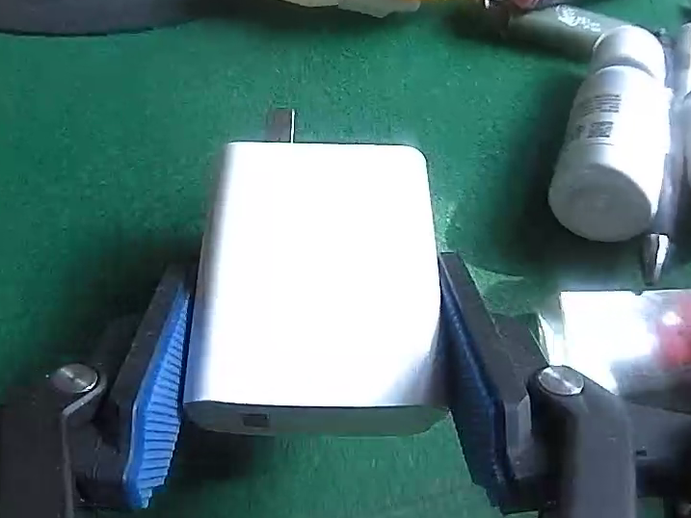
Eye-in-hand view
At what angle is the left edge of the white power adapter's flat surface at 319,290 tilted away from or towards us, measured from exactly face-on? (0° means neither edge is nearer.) 2 degrees towards
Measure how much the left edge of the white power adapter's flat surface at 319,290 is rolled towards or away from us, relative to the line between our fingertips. 0 degrees
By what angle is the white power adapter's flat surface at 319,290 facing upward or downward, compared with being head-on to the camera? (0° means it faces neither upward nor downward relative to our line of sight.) 26 degrees up
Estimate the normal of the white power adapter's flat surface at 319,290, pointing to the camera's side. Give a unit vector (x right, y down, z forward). (0.07, -0.48, -0.87)
